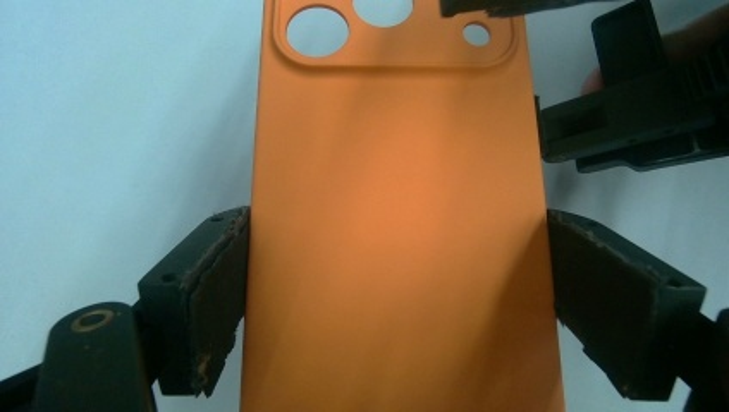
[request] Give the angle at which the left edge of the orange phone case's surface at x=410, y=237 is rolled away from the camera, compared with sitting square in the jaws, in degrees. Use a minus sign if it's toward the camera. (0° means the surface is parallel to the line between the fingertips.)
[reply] -2
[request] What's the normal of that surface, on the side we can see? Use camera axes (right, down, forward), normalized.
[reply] [0.03, -0.15, -0.99]
